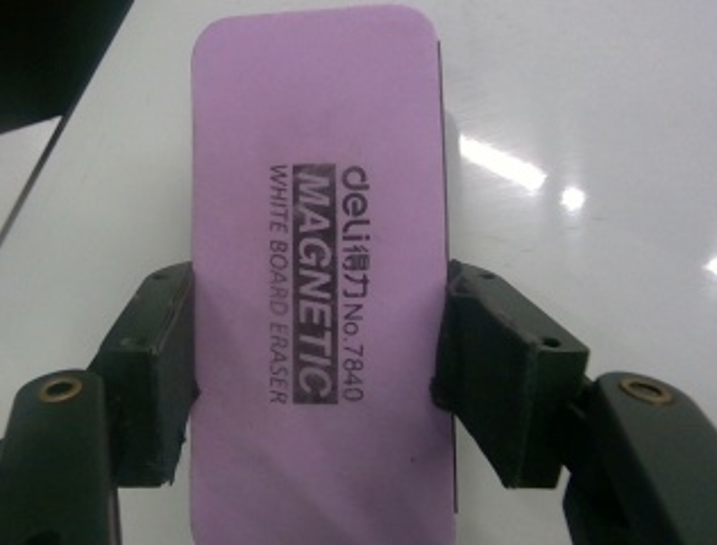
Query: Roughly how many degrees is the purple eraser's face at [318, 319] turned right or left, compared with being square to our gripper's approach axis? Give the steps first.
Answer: Normal (right, down, forward): (0.07, 0.04, -1.00)
Fingers: (-0.17, -0.31, 0.94)
Result: 6 degrees left
